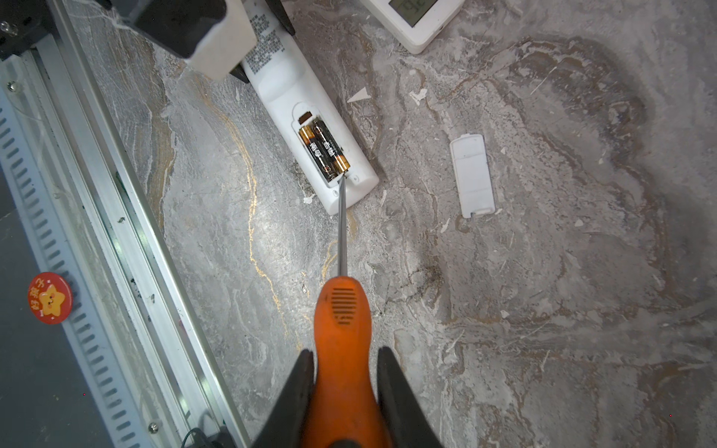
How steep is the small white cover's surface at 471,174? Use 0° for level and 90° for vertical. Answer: 4 degrees
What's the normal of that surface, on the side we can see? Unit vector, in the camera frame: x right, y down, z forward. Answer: (-0.13, 0.04, -0.99)
